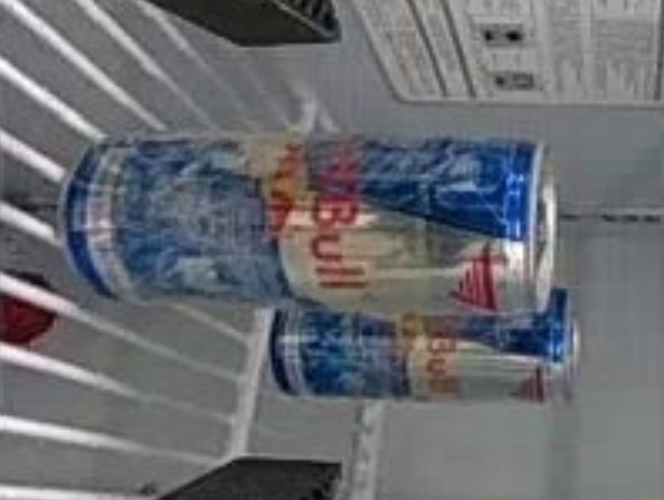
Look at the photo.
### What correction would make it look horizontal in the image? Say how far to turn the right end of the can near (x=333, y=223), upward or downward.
Turn it up by 1°

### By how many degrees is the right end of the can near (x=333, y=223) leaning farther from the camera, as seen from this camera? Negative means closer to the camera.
-27

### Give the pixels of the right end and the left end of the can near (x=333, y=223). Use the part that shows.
(x=553, y=229) and (x=62, y=216)

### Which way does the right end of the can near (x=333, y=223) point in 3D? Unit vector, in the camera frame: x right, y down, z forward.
(0.91, 0.03, -0.42)

